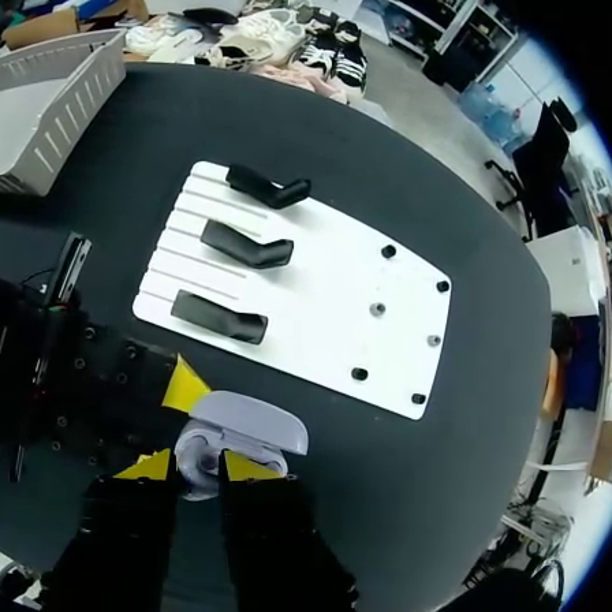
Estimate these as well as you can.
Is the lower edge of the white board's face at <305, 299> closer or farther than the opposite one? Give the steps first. Normal (right, down, forward): (0.32, -0.14, -0.94)
Result: closer
